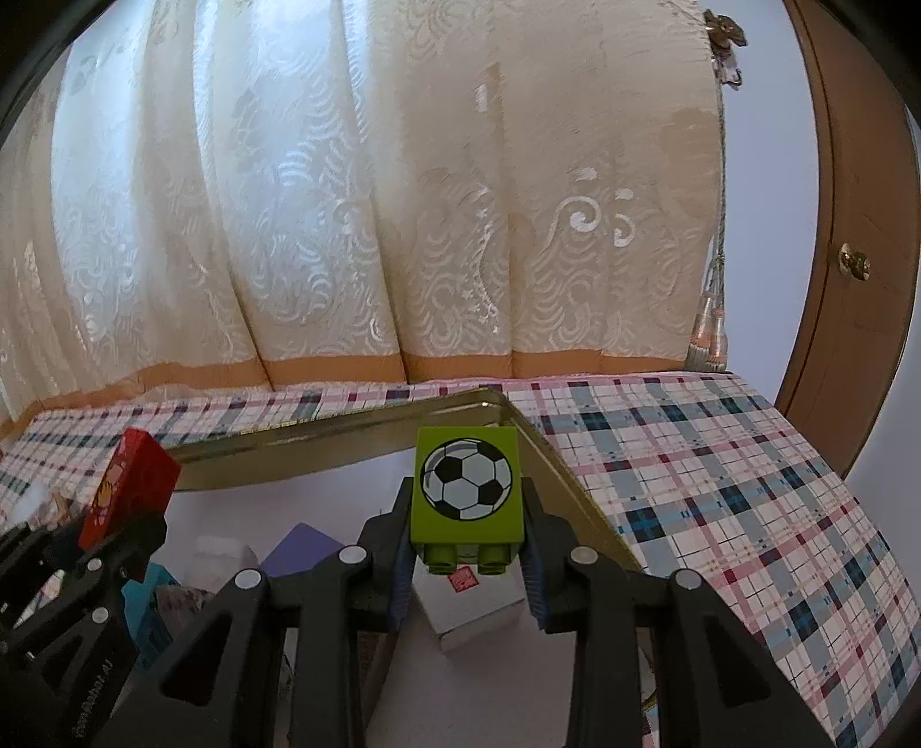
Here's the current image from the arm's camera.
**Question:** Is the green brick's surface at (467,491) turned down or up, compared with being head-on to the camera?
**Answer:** Up

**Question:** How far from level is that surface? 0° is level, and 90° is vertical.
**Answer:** 21°

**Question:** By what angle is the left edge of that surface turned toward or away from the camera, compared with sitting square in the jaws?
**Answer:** 1° toward

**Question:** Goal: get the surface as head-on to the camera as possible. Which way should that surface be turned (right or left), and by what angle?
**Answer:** Turn it 2° left

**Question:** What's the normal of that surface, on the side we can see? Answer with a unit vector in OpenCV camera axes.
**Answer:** x=0.01, y=-0.65, z=-0.76

